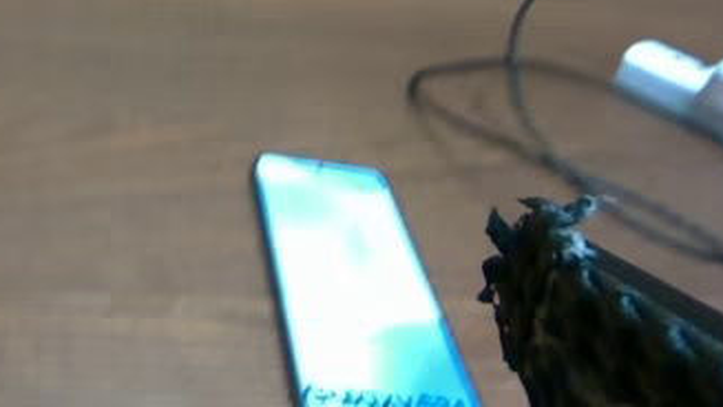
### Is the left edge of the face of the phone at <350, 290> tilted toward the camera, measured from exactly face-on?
yes

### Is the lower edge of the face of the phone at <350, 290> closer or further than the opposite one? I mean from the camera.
closer

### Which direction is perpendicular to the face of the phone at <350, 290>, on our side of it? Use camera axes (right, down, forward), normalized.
[0.33, -0.73, -0.60]

